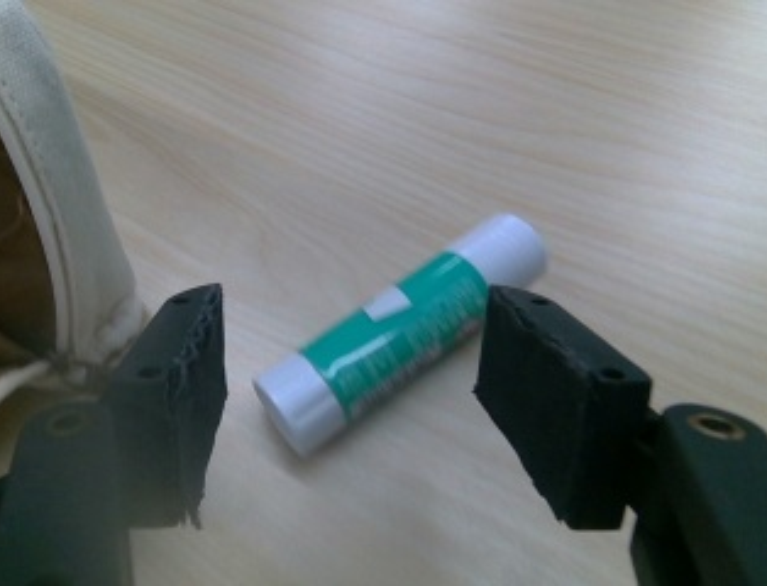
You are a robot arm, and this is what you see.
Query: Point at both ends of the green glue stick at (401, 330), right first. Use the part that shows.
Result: (534, 231) and (274, 424)
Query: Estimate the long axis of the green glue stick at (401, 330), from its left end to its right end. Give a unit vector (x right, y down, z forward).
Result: [0.75, -0.53, 0.40]
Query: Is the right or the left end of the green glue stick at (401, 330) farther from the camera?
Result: Right
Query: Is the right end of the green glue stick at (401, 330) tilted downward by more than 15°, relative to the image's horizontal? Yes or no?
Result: No
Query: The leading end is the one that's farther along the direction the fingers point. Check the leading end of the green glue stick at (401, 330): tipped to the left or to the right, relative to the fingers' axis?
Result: Right
